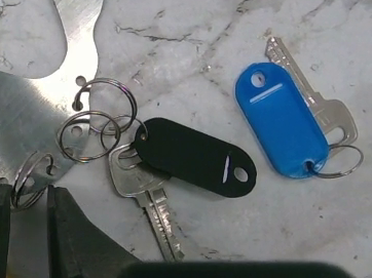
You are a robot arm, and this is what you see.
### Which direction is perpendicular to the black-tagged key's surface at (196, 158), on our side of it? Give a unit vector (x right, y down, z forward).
[0.37, -0.15, -0.92]

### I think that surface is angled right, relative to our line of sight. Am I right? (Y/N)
Y

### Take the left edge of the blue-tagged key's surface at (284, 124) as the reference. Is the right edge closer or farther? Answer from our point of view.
Farther

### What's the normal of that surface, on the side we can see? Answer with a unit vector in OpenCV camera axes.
[0.23, -0.04, -0.97]

